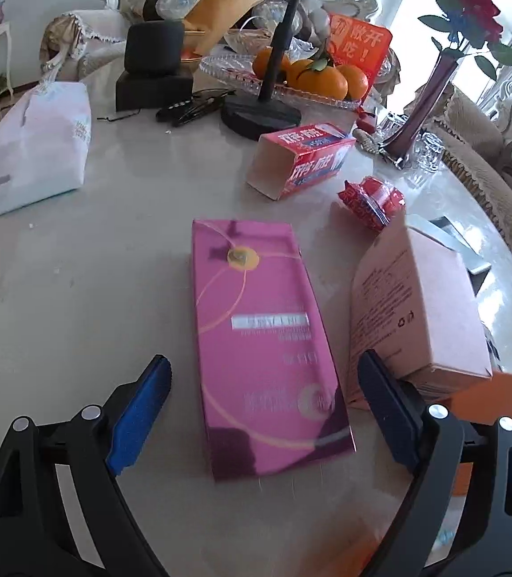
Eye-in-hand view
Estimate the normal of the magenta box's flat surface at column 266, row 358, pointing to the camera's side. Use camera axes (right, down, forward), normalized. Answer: (0.21, -0.55, -0.81)
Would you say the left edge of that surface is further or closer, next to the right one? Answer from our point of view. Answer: closer
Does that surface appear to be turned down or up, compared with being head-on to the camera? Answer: up
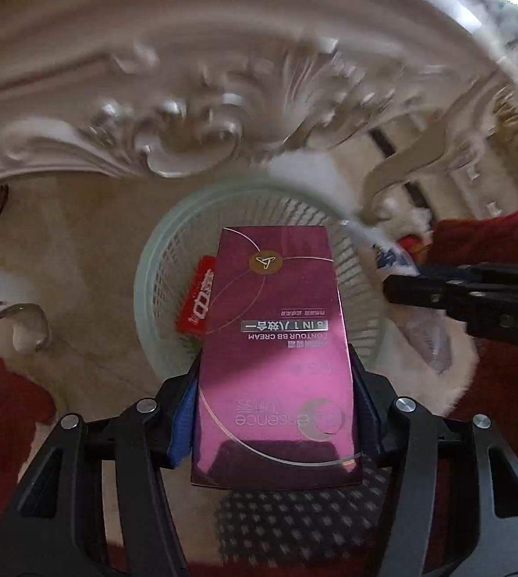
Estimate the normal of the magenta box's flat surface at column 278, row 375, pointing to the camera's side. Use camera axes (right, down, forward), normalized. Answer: (-0.11, -0.60, -0.79)
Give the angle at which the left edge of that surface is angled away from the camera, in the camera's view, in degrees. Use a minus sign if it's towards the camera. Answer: 3
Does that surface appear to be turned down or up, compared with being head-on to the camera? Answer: up
